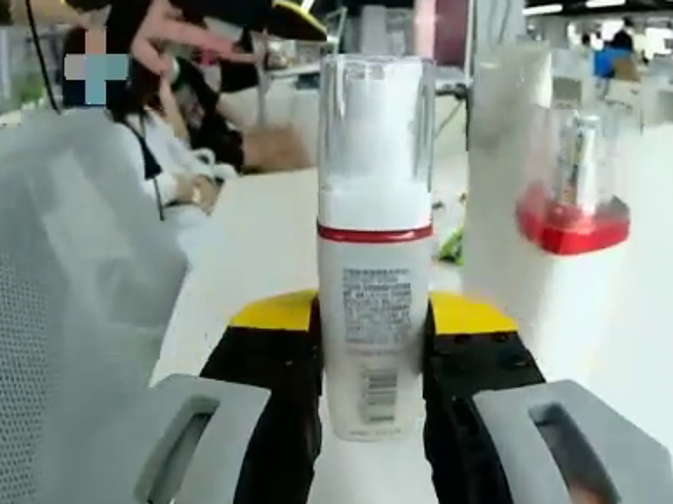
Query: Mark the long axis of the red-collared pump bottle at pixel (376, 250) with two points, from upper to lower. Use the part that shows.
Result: (381, 56) and (370, 440)
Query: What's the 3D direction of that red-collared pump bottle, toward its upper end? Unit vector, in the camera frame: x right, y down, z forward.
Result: [0.01, -0.93, -0.36]
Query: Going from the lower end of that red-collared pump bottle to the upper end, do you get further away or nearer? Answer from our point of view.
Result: Nearer
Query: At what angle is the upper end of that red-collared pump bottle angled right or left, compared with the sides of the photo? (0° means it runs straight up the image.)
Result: Right by 2 degrees
